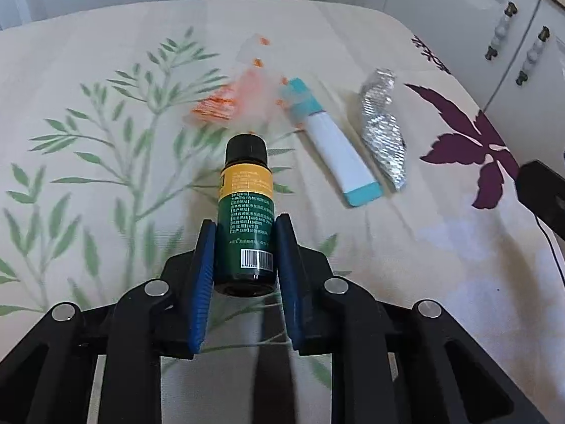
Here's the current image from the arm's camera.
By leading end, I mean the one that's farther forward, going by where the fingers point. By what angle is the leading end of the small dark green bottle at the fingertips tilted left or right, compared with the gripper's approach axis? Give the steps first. Ends: upper (251, 133); lower (242, 297)
Axis, lower to upper (right, down, forward): x=-0.03, y=-0.85, z=0.53
Fingers: x=-0.12, y=-0.44, z=0.89
Result: 3° right
